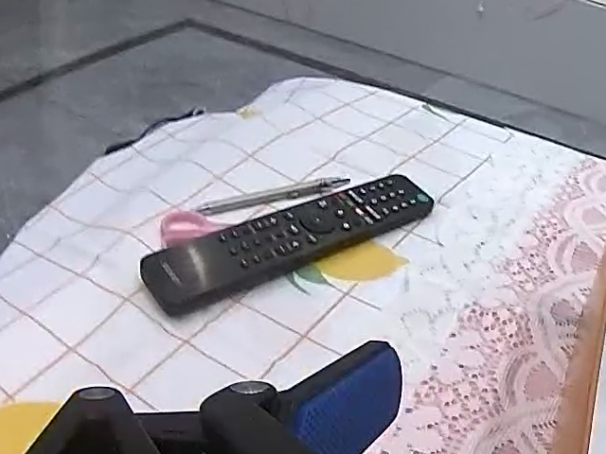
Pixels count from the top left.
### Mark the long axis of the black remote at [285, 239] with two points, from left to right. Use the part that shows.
[146, 292] and [427, 186]

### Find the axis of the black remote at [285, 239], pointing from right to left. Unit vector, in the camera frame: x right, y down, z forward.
(-0.80, 0.29, -0.53)

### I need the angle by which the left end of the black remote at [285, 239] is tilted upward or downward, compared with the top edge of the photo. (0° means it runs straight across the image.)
21° downward.

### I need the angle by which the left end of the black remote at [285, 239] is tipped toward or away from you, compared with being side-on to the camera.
32° toward me.

